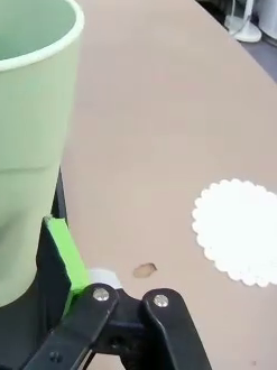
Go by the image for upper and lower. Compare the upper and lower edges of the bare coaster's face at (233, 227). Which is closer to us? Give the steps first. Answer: Normal (right, down, forward): [0.21, -0.70, -0.69]
Result: Lower.
